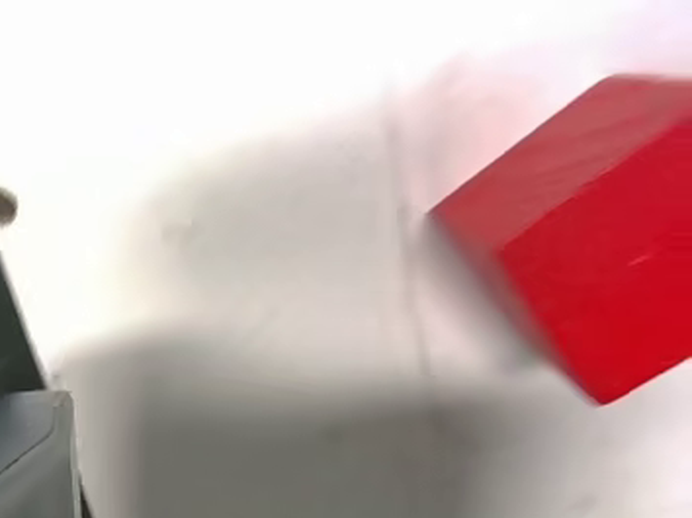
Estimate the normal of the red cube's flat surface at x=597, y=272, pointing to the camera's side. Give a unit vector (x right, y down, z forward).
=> [0.16, 0.25, -0.95]
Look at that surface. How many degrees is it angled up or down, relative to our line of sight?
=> 18° down
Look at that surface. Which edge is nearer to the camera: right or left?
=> The left edge
